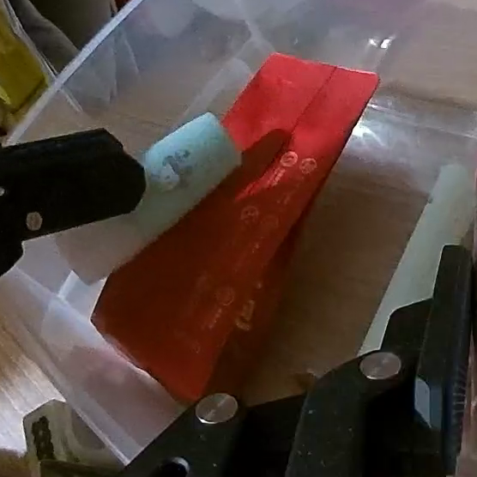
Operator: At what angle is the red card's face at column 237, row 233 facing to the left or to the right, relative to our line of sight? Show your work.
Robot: Normal (right, down, forward): x=-0.40, y=-0.47, z=-0.79
Result: To the left by 27 degrees
